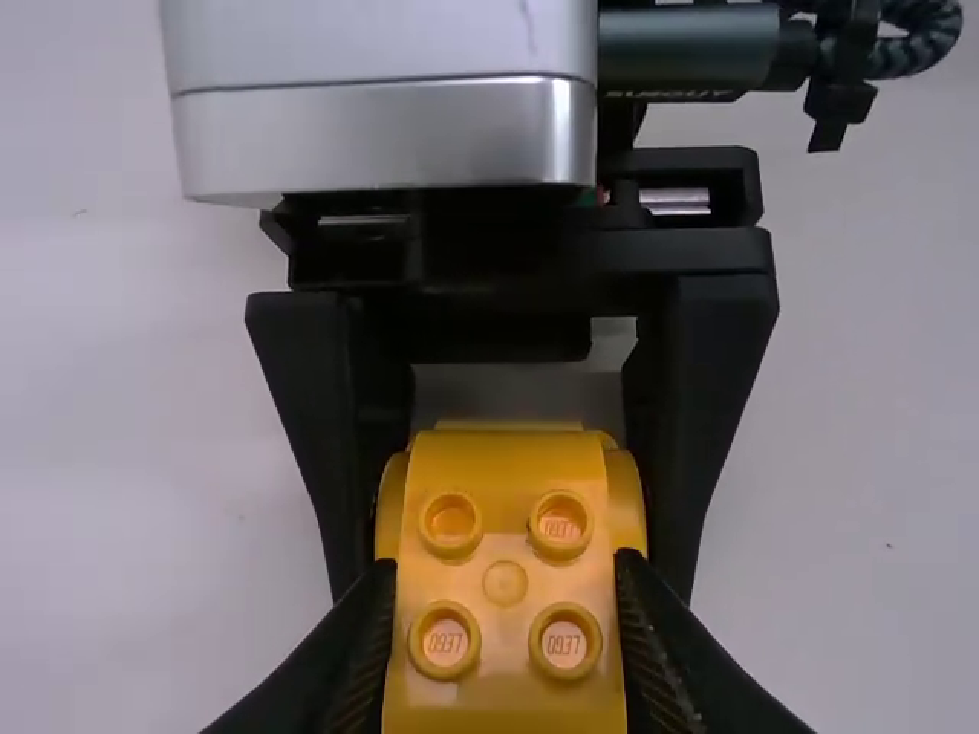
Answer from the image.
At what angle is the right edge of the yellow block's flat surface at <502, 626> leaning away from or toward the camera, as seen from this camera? 0 degrees
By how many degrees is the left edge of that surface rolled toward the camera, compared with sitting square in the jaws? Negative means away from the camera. 0
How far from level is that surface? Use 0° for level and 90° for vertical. 9 degrees
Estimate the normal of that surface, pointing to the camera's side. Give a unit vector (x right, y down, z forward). x=-0.02, y=-0.45, z=-0.89
